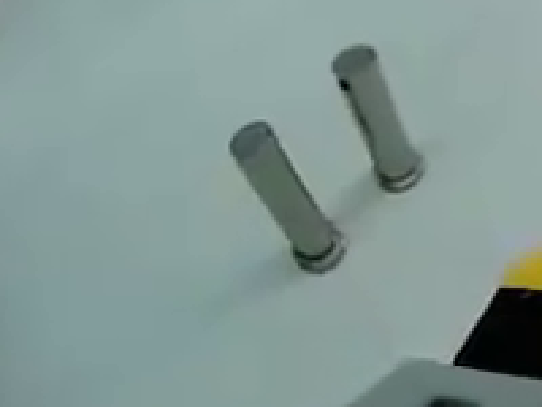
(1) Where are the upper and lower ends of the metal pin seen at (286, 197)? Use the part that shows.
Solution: (244, 125) and (333, 266)
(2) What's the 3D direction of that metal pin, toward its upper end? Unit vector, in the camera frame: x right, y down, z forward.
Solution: (-0.44, -0.63, -0.64)
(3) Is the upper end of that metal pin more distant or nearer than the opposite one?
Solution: Nearer.
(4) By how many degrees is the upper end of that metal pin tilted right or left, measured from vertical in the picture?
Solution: 32 degrees left.
